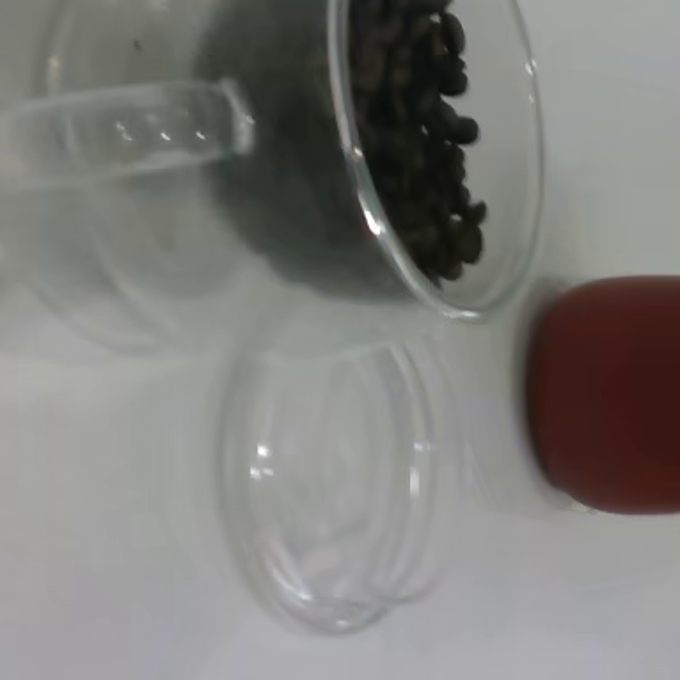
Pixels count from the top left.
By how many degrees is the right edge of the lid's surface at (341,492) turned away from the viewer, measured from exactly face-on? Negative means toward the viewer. 55
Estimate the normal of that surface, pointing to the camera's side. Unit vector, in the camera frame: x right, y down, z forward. (0.82, -0.04, -0.58)
